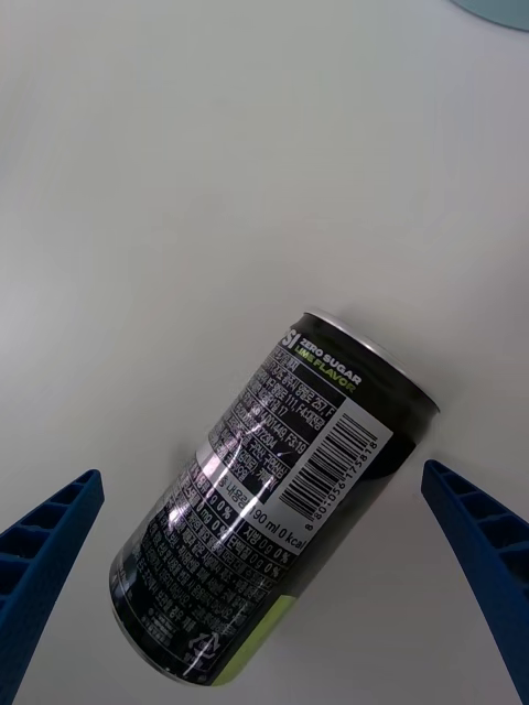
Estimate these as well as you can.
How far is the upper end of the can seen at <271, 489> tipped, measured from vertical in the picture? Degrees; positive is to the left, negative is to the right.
-36

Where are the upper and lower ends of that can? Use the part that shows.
<376, 345> and <145, 659>

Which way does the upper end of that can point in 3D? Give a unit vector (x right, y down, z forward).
[0.59, -0.81, 0.01]

